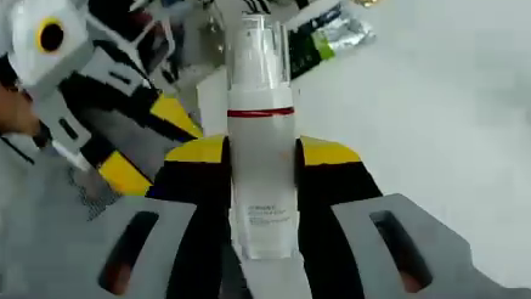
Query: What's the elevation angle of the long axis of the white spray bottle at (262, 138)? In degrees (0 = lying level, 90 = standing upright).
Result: 45°
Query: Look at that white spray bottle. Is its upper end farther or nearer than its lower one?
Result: nearer
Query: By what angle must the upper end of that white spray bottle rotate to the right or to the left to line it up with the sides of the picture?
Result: turn it right by 3°
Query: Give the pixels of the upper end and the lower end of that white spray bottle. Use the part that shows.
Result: (255, 14) and (270, 259)
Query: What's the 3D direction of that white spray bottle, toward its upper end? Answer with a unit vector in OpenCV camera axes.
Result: (-0.05, -0.96, -0.28)
